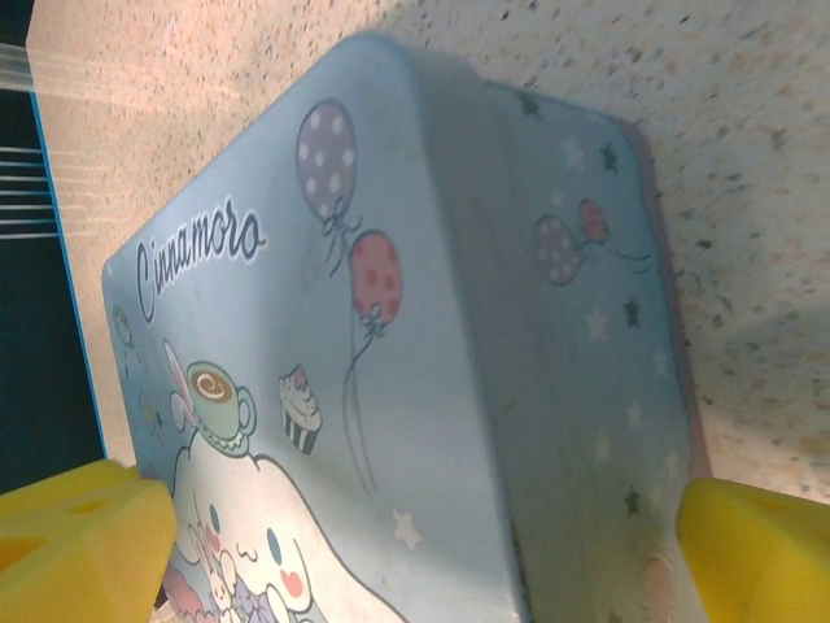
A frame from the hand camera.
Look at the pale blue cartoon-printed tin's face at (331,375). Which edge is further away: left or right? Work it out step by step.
Normal (right, down, forward): (-0.72, 0.15, -0.68)
Result: left
